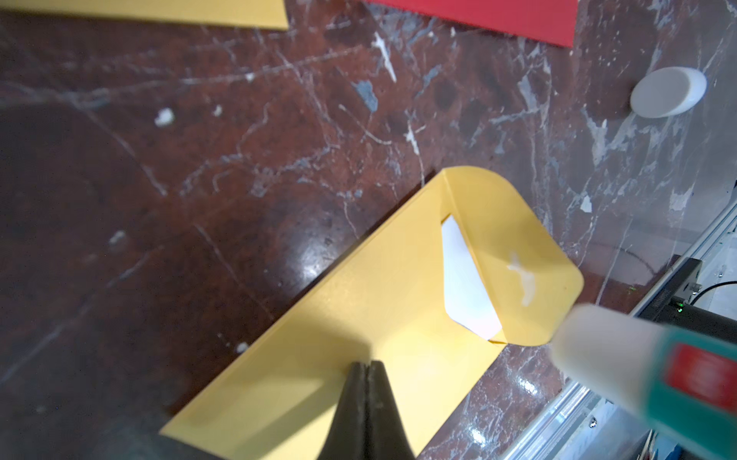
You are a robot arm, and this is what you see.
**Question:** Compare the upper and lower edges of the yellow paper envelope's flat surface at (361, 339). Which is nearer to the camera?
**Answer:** Upper.

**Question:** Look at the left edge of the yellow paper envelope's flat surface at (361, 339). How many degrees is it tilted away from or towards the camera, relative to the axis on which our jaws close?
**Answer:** 27 degrees towards.

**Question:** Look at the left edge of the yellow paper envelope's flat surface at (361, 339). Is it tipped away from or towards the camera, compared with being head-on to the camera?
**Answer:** Towards.

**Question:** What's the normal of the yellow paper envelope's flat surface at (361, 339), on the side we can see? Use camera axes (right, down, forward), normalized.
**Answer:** x=0.47, y=0.25, z=-0.85

